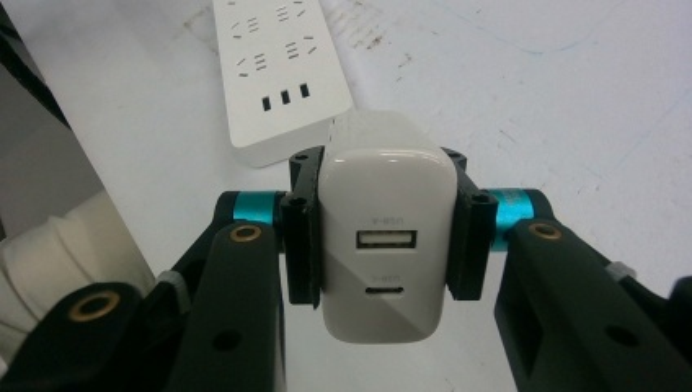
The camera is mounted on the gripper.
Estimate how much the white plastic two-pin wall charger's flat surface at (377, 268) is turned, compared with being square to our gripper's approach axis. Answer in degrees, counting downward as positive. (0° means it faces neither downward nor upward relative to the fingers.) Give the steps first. Normal (right, down, forward): (-0.02, 0.37, -0.93)
Fingers: (-0.01, -0.31, 0.95)
Result: 4
